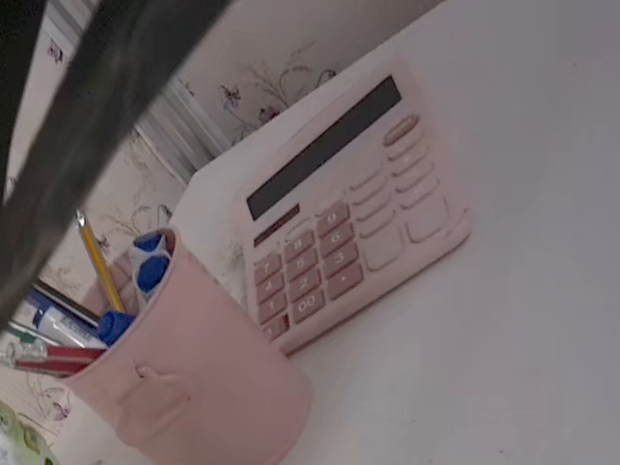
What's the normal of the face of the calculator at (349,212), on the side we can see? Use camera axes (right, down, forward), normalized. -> x=-0.58, y=-0.60, z=-0.55
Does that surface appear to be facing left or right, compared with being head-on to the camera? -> Left
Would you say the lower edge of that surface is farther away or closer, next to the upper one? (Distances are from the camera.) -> Closer
